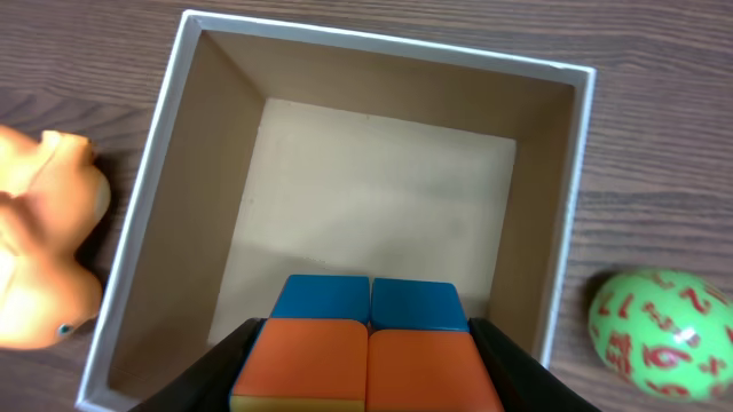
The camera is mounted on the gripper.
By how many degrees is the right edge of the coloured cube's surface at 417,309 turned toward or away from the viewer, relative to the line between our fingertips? Away by 1°.
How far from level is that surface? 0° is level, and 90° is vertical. 62°.
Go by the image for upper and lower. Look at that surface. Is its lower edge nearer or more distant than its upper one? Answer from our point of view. Nearer.
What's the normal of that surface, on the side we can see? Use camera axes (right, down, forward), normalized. x=0.02, y=-0.93, z=-0.37
